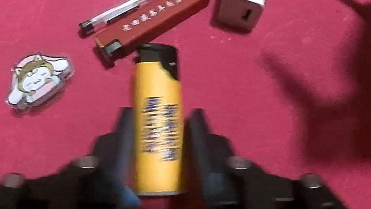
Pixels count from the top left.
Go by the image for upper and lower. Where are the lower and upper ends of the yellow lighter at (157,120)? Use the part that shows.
(158,195) and (155,43)

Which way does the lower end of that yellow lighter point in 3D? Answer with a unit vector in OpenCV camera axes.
(0.07, 0.94, -0.34)

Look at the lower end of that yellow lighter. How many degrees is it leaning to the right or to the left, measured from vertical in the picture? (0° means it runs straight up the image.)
1 degree to the right

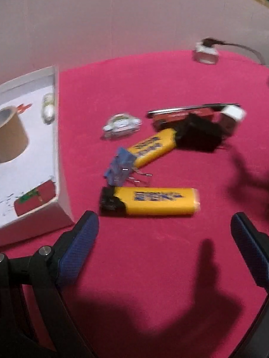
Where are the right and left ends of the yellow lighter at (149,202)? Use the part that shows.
(199,201) and (99,200)

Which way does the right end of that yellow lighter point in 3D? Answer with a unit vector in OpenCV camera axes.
(1.00, 0.01, -0.06)

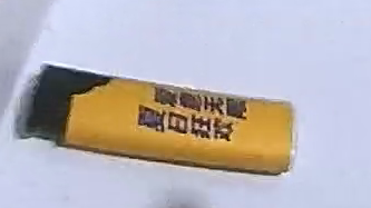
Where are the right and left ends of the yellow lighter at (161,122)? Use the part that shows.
(294,142) and (29,97)

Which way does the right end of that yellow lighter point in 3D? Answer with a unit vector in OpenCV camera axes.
(0.98, 0.16, 0.06)

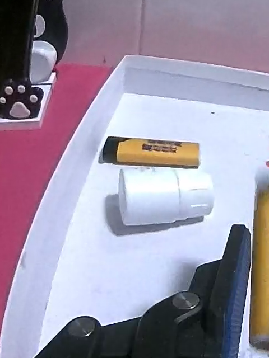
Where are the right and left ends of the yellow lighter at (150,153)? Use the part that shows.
(200,157) and (100,148)

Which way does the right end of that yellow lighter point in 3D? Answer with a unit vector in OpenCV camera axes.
(0.99, 0.08, -0.10)

